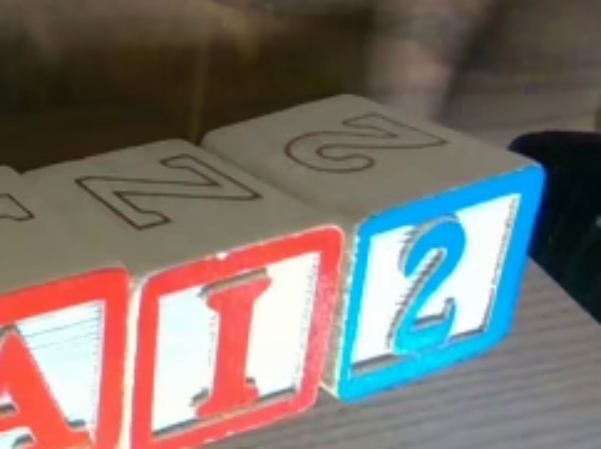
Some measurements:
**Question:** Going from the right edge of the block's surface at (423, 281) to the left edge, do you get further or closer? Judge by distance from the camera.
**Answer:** closer

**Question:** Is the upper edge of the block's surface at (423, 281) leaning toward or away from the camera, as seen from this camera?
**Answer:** toward

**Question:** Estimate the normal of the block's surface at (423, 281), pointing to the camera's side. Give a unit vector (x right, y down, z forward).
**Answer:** x=0.68, y=0.39, z=-0.62

